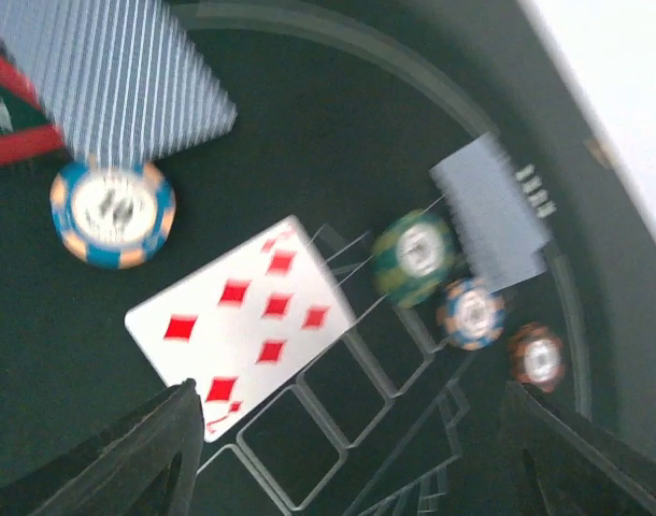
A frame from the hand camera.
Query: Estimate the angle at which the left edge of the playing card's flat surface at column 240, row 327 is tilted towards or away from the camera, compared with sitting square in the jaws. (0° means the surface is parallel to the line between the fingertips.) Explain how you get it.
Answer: Normal (right, down, forward): (0.47, -0.16, -0.87)
Line between the fingertips: (1.00, -0.01, -0.05)
Result: 31 degrees towards.
